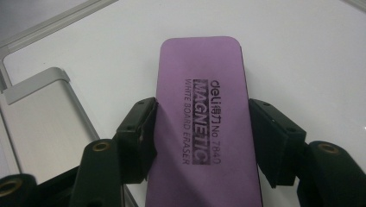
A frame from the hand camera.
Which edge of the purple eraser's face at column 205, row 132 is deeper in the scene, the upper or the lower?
The upper edge.

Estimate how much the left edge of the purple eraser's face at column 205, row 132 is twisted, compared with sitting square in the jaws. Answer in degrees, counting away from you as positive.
5

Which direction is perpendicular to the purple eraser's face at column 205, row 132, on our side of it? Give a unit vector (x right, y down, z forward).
x=-0.08, y=-0.38, z=-0.92

